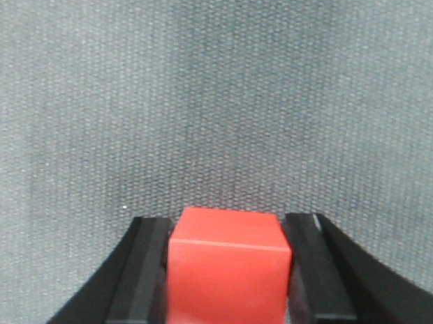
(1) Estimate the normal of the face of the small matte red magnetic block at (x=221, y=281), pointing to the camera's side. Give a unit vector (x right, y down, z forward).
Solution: x=-0.01, y=0.24, z=-0.97
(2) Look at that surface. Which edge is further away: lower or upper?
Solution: the lower edge
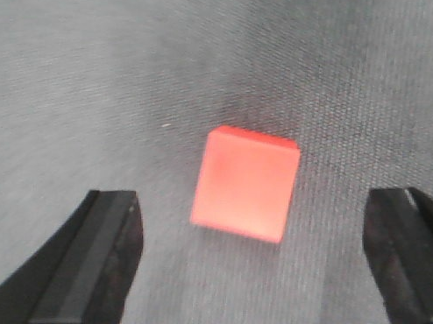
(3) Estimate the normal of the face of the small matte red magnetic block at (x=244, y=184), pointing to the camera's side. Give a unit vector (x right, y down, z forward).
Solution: x=-0.16, y=0.08, z=-0.98
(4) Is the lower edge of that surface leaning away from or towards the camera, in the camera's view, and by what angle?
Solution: 7 degrees away from the camera
